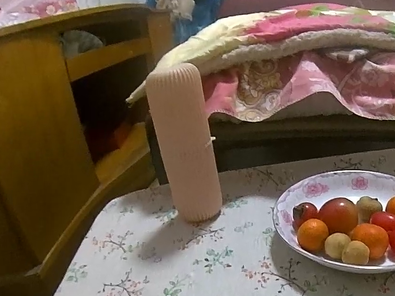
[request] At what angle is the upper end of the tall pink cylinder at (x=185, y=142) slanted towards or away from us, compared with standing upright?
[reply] 1° towards
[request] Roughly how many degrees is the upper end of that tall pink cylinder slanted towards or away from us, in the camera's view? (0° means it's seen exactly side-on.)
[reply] 21° towards
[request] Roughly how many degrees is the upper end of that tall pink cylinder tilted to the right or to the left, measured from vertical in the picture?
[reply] 12° left
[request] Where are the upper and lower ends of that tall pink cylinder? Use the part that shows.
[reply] (x=170, y=65) and (x=203, y=220)
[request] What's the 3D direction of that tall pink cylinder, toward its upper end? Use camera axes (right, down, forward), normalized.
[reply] x=-0.20, y=-0.91, z=-0.36
